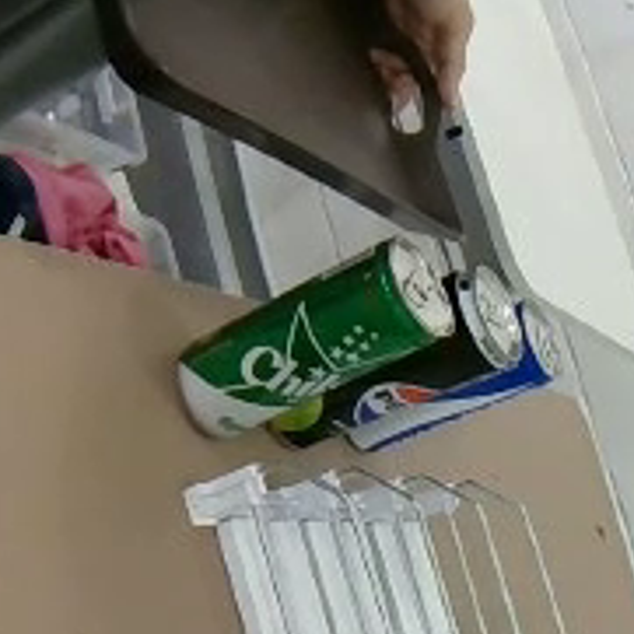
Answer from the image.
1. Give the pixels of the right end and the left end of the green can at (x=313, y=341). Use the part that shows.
(x=442, y=278) and (x=186, y=407)
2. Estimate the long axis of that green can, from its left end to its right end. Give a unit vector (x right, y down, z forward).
x=0.77, y=-0.40, z=-0.50
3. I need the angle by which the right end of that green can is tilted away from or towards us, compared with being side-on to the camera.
31° towards us
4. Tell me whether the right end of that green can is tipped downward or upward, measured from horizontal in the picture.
upward
